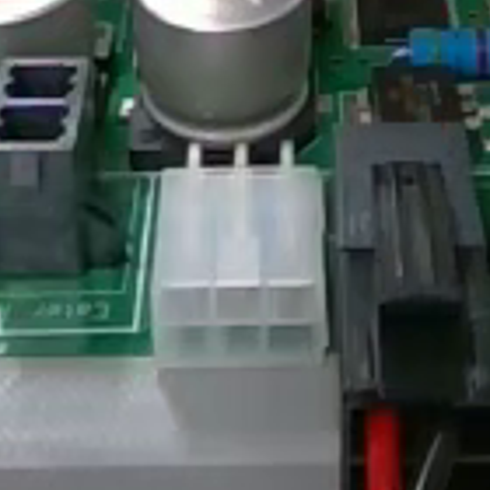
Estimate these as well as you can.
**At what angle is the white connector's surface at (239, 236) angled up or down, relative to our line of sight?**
44° up

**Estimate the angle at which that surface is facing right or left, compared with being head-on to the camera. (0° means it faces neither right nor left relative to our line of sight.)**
7° left

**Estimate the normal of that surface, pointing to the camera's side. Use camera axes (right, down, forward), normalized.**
x=-0.09, y=-0.68, z=-0.73

